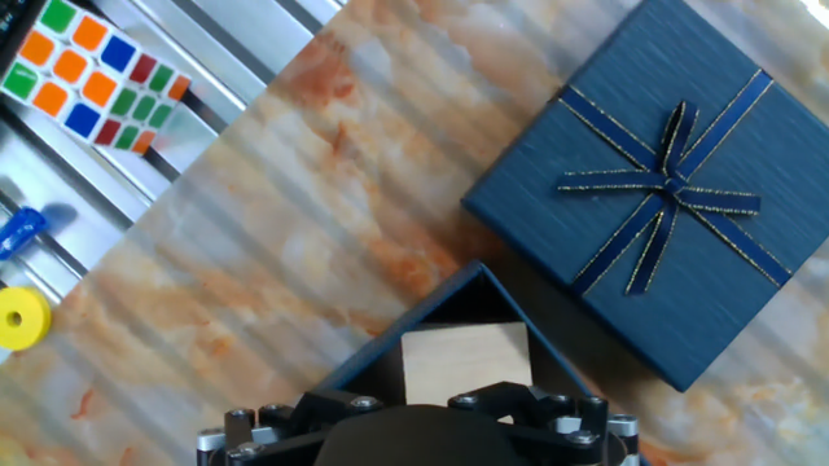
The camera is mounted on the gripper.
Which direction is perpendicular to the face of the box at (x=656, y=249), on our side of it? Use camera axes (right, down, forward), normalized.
x=-0.04, y=0.02, z=-1.00

